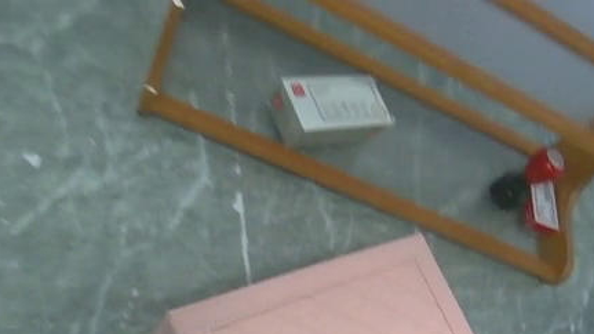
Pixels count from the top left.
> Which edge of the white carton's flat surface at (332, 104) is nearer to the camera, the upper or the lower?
The lower edge.
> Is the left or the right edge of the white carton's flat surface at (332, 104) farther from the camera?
The right edge.
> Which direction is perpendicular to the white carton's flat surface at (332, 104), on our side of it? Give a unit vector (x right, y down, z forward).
(0.46, -0.50, -0.73)
